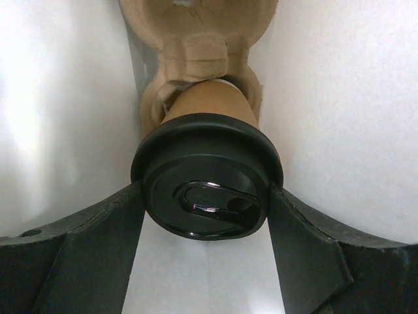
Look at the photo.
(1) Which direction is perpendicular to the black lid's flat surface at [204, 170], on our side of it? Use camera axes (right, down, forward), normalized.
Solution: x=-0.07, y=0.61, z=-0.79
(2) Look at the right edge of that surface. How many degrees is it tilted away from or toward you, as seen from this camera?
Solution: 6 degrees toward me
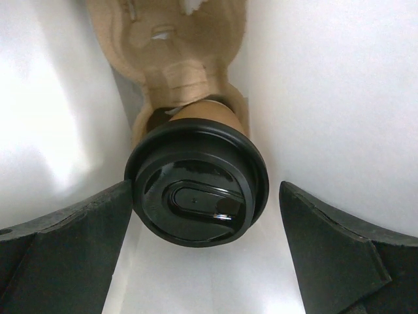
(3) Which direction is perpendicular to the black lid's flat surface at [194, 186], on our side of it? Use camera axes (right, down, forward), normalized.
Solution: x=-0.08, y=0.46, z=-0.88
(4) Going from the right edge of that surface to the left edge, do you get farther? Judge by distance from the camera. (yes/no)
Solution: yes
